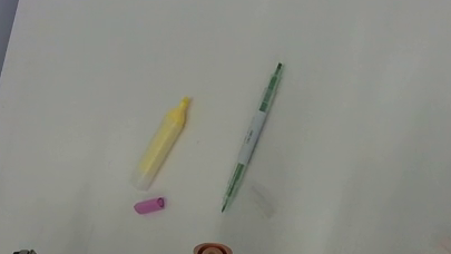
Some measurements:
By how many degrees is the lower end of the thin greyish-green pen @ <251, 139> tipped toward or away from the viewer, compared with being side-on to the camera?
toward by 5 degrees
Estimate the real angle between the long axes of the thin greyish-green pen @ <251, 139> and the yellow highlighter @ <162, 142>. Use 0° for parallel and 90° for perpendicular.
11 degrees
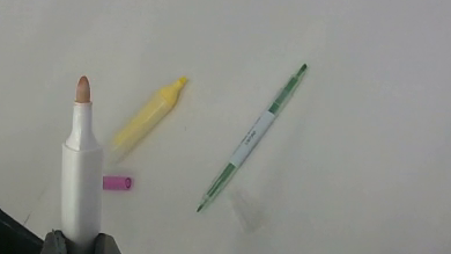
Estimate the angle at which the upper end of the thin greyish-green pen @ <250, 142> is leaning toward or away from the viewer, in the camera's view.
away by 8 degrees
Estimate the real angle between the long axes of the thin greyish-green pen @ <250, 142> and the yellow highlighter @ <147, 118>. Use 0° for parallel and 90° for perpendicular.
12 degrees
